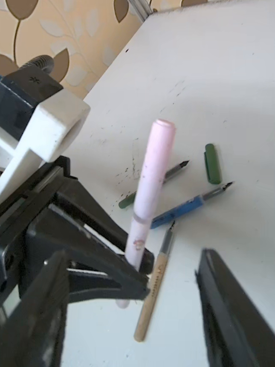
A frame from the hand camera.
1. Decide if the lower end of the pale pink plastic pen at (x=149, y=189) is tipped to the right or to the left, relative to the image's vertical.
Left.
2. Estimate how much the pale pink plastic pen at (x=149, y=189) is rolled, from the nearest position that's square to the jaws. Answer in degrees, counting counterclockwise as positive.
-10
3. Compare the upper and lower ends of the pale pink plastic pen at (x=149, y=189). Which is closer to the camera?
Upper.
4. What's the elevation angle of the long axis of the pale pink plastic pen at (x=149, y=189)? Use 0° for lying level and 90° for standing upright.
44 degrees.
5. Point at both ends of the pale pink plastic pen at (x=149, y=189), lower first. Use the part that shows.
(x=131, y=267) and (x=165, y=120)
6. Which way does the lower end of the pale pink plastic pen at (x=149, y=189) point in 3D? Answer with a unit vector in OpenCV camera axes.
[-0.18, 0.79, 0.59]
